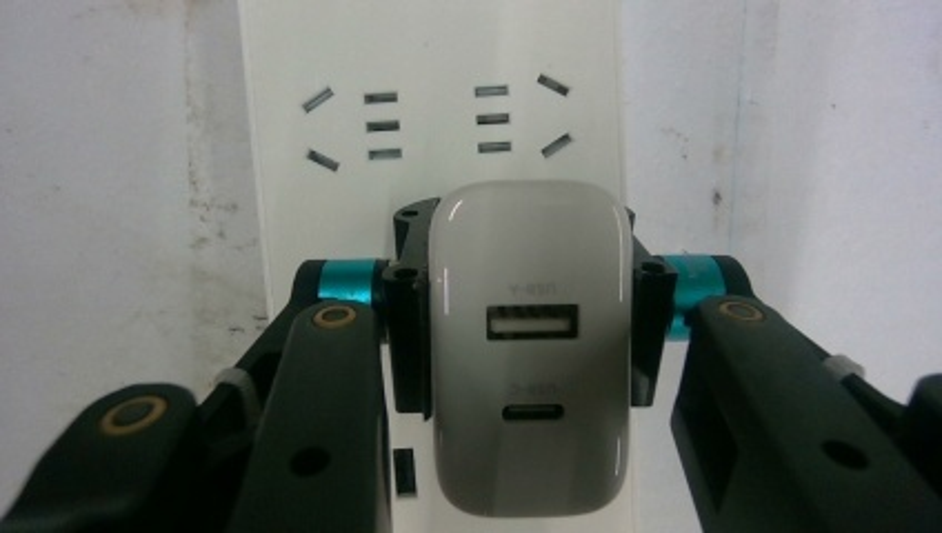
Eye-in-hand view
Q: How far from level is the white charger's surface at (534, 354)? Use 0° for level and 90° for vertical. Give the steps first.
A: Normal (right, down, forward): x=-0.06, y=0.07, z=-1.00
Up: x=0.01, y=0.08, z=-1.00
Result: 4°.
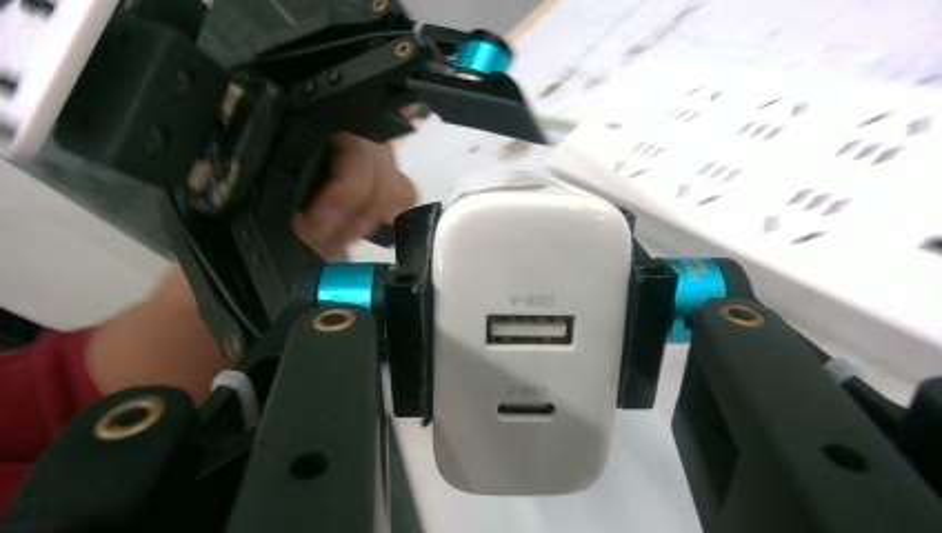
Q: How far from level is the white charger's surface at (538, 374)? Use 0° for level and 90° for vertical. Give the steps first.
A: Normal (right, down, forward): x=-0.03, y=0.23, z=-0.97
Up: x=-0.57, y=-0.57, z=-0.59
Result: 63°.
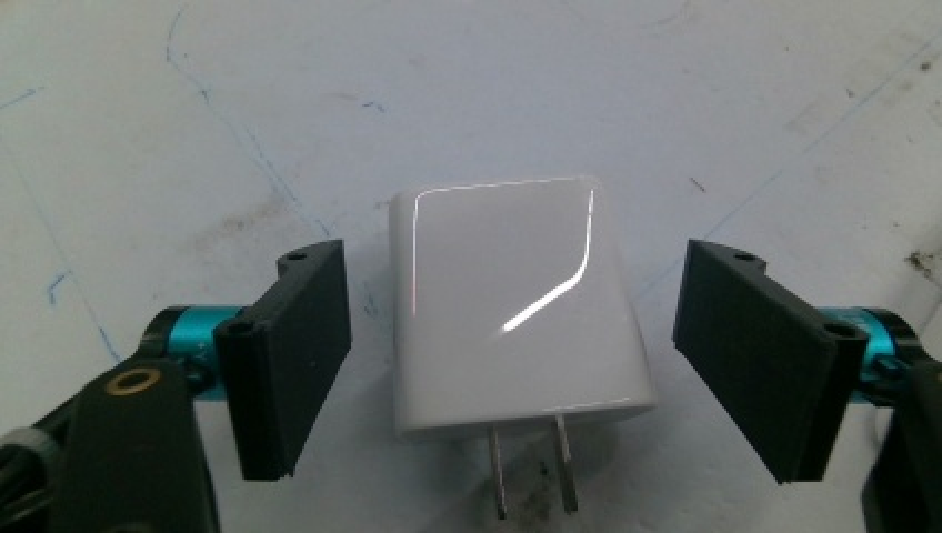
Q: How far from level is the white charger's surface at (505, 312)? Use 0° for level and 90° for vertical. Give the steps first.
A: Normal (right, down, forward): x=-0.01, y=-0.41, z=-0.91
Up: x=0.01, y=-0.42, z=-0.91
Result: 1°.
